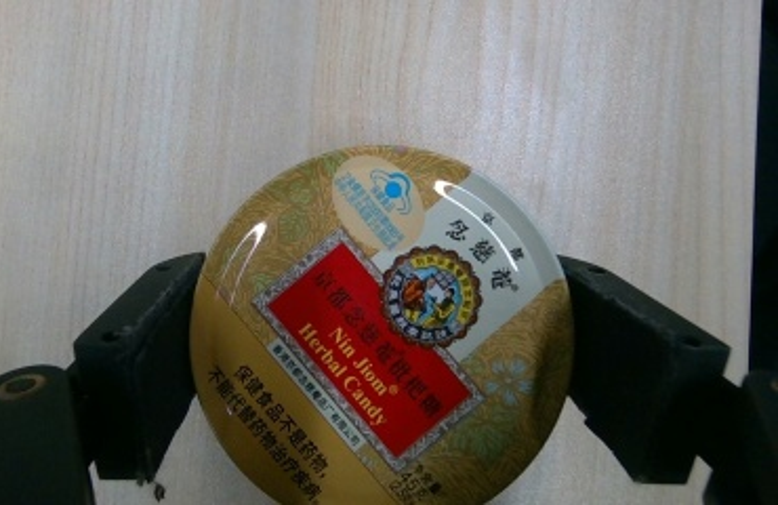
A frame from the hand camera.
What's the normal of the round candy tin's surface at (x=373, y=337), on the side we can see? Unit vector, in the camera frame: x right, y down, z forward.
(0.14, -0.03, -0.99)

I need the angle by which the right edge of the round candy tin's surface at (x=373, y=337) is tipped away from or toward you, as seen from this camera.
6 deg away

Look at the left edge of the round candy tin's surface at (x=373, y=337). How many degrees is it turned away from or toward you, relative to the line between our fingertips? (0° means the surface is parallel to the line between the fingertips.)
1 deg toward

